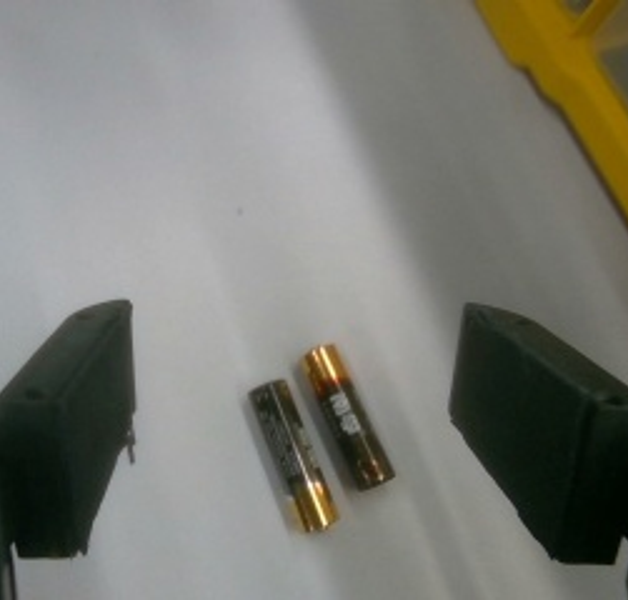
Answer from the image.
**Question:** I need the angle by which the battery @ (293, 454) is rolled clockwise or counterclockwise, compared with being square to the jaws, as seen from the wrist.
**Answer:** 25° counterclockwise.

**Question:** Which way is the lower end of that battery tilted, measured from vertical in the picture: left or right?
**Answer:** Right.

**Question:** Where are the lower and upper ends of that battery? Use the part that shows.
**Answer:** (323, 530) and (265, 383)

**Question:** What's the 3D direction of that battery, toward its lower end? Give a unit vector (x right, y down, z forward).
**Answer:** x=0.39, y=0.90, z=-0.22

